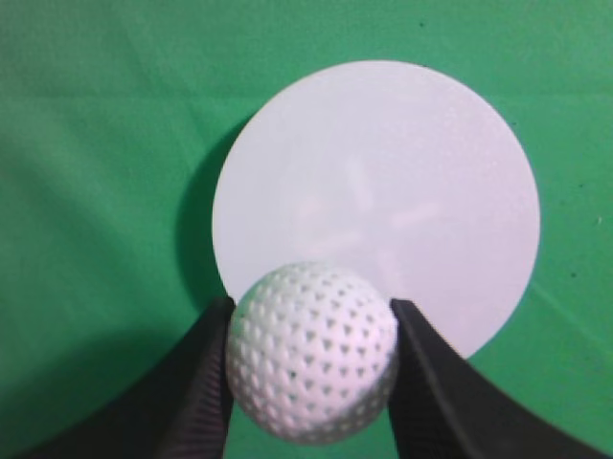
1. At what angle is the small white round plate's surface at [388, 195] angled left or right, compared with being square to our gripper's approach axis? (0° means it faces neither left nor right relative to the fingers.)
Left by 3 deg
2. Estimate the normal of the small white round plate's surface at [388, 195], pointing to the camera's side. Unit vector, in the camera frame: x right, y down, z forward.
(-0.06, 0.12, -0.99)
